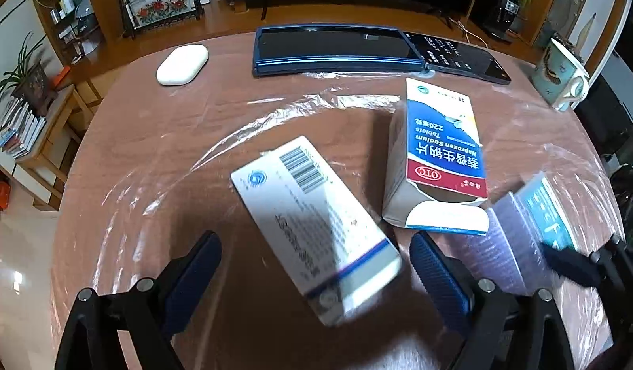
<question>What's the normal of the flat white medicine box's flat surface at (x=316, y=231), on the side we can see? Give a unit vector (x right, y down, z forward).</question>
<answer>[0.02, -0.44, -0.90]</answer>
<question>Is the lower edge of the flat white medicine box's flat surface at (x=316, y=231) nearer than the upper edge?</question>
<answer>yes</answer>
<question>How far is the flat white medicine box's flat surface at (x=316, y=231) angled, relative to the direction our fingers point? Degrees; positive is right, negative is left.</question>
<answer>0</answer>
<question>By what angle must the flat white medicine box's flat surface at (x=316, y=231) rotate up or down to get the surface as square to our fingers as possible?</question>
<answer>turn it 45 degrees down</answer>
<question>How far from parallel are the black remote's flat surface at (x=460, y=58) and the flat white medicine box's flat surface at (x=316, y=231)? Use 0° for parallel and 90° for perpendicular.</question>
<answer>1 degree</answer>
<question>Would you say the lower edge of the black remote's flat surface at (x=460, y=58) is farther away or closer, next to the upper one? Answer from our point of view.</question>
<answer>closer</answer>
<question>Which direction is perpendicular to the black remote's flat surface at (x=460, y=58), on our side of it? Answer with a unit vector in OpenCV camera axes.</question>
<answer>[0.03, -0.45, -0.89]</answer>
